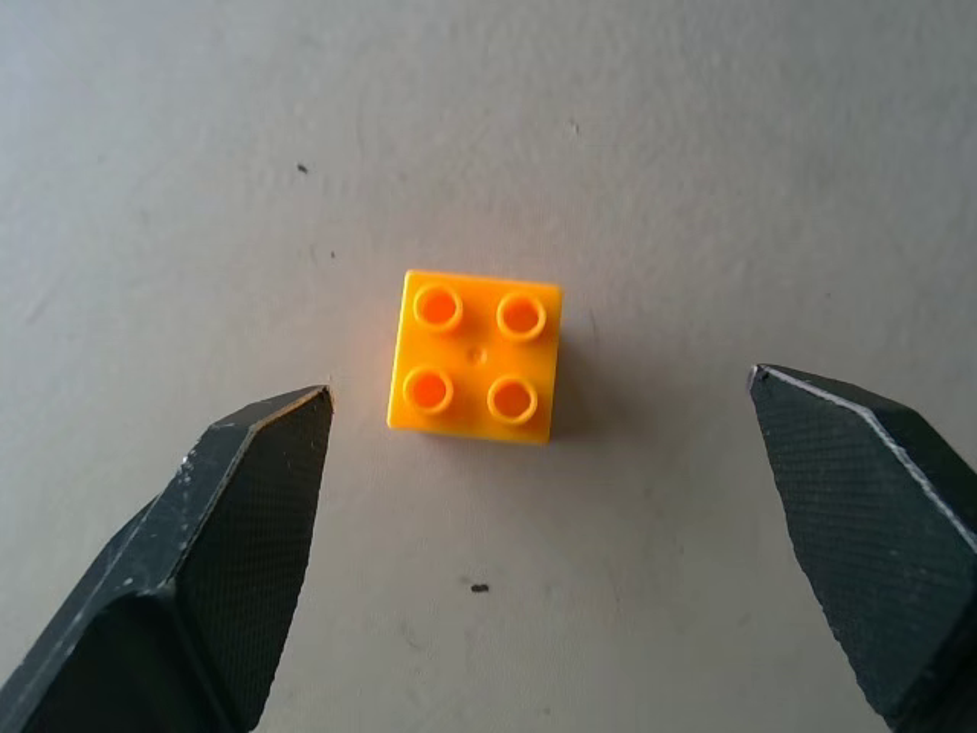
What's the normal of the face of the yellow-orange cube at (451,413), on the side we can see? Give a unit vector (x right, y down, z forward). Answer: [0.07, -0.13, -0.99]
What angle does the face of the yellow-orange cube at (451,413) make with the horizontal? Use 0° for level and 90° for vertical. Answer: 3°
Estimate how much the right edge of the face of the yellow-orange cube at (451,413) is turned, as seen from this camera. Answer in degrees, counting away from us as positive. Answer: 1
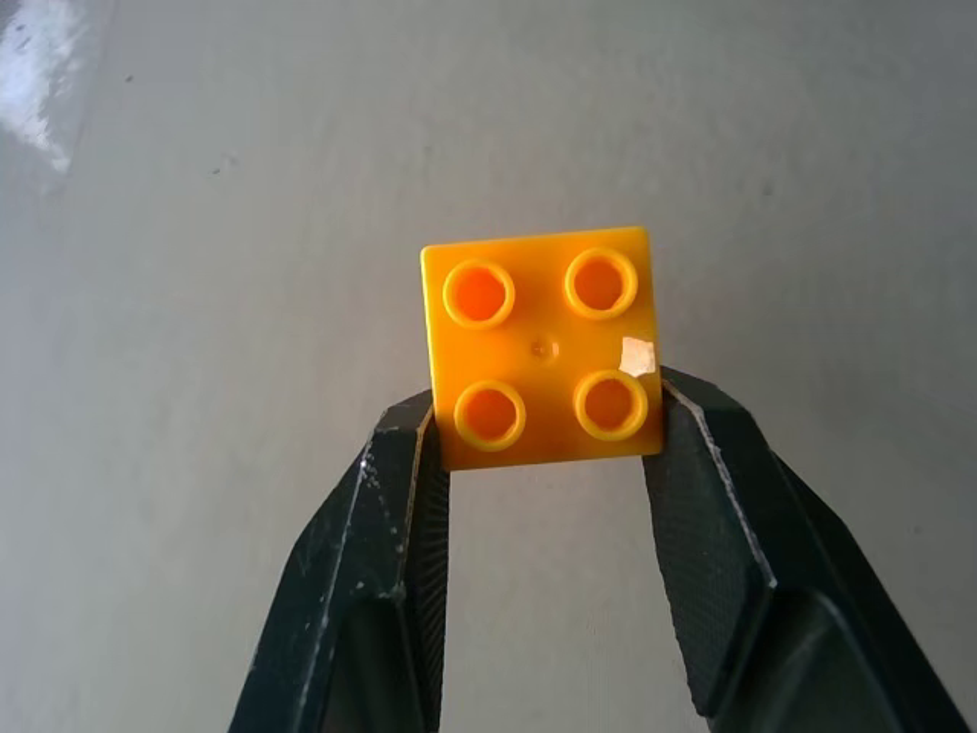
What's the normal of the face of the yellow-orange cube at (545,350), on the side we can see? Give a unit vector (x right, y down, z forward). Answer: [-0.03, -0.07, -1.00]
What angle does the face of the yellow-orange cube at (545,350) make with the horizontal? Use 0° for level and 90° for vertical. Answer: 7°
